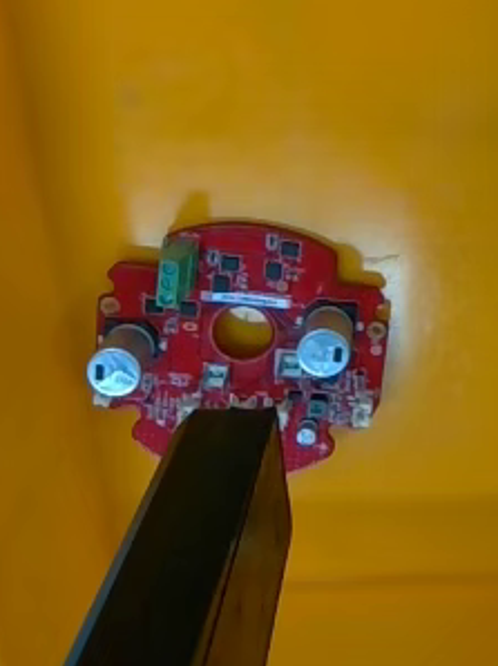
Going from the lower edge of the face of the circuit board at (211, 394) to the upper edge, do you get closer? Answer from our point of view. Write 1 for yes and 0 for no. 1
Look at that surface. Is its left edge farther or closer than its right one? Farther.
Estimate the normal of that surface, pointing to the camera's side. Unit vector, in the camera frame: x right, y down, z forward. x=-0.19, y=0.50, z=-0.84
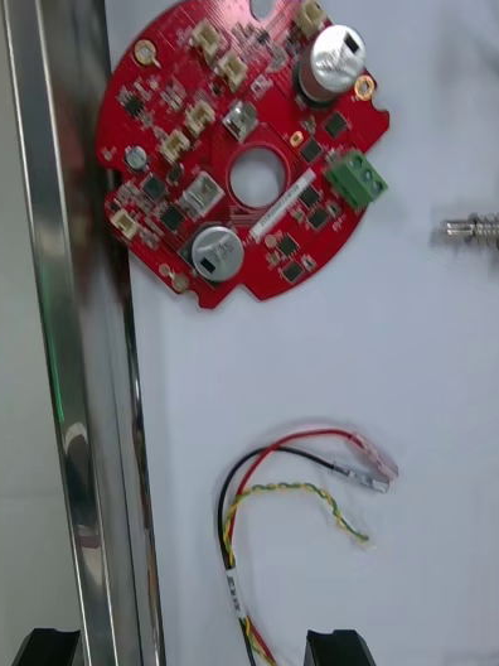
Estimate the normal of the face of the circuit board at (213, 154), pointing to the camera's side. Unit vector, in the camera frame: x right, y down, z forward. x=0.17, y=0.20, z=-0.97
